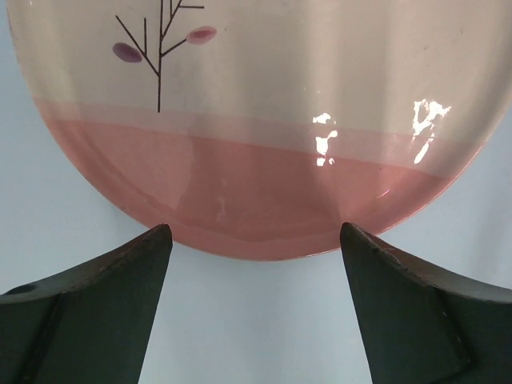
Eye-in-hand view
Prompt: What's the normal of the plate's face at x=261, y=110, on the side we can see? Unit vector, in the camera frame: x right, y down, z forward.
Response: [-0.06, 0.33, -0.94]

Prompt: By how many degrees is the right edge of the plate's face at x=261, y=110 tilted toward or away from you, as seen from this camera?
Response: toward by 3 degrees

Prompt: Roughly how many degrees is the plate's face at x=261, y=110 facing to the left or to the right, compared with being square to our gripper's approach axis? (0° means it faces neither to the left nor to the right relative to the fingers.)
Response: left by 4 degrees

